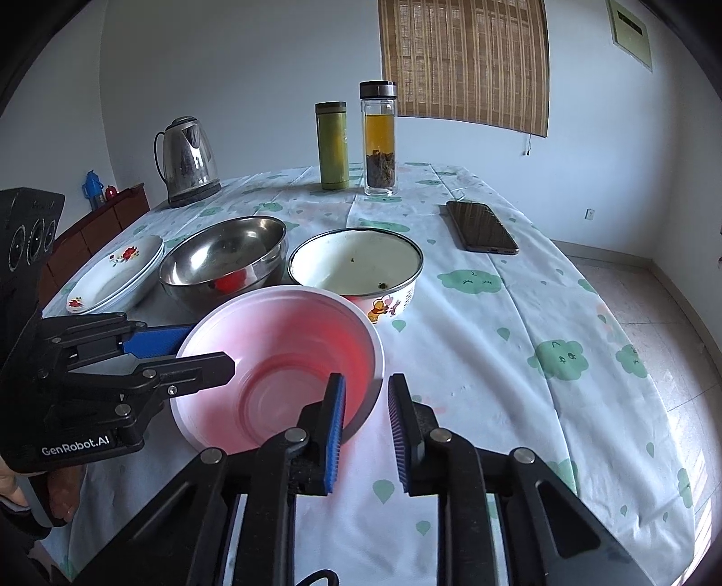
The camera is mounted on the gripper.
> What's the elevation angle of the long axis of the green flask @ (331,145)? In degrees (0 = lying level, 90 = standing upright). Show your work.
Ends: upper (327,101); lower (336,190)
Axis, lower to upper (right, down, forward): (-0.06, -0.81, -0.58)
Up: (-0.04, -0.79, -0.61)
Result: 88 degrees
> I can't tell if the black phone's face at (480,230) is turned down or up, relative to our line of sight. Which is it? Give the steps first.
Normal (right, down, forward): (-0.05, -0.78, -0.62)
Result: up
